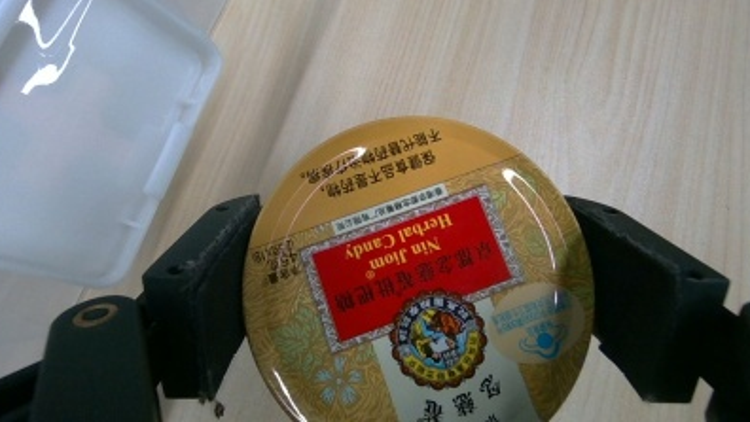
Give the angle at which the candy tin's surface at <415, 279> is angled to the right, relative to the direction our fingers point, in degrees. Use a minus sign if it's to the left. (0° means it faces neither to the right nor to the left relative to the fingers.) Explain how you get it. Normal (right, down, forward): [0.01, -0.11, -0.99]
Fingers: [0.00, -0.35, 0.94]
Result: 1
